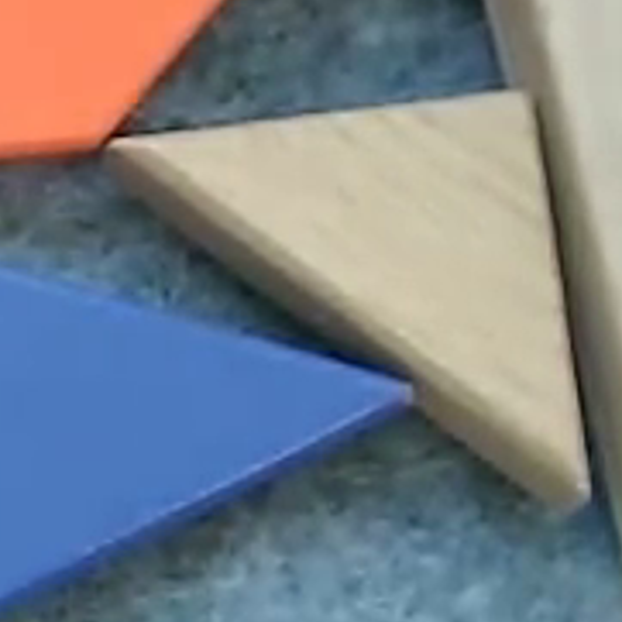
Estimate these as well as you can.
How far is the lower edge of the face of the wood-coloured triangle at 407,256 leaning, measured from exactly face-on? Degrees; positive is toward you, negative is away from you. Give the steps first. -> Normal (right, down, forward): (0.19, -0.29, -0.94)
Result: 19
